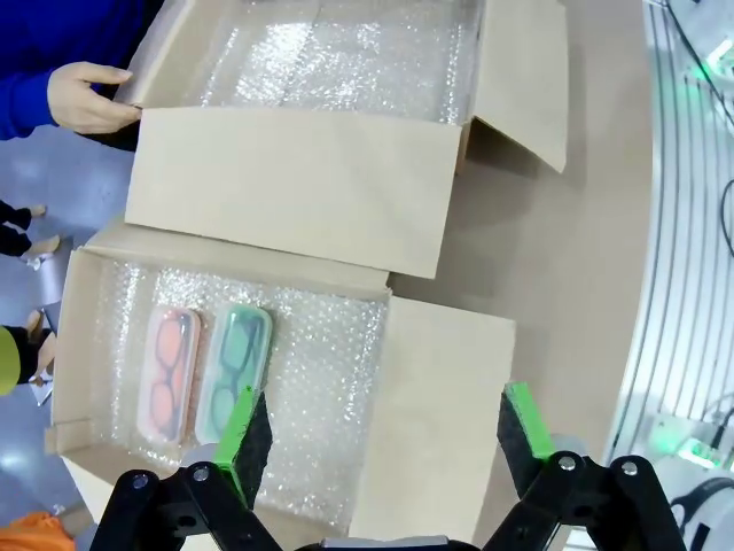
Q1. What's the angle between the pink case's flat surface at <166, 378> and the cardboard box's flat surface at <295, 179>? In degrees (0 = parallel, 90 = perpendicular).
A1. 8 deg.

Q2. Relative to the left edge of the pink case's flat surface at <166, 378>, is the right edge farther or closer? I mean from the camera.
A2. Closer.

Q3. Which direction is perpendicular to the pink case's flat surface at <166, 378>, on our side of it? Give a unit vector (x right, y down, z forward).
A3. (-0.15, -0.15, -0.98)

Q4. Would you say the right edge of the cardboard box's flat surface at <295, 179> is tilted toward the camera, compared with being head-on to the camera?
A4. Yes.

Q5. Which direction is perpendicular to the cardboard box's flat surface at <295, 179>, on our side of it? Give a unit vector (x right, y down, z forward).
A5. (-0.21, -0.03, -0.98)

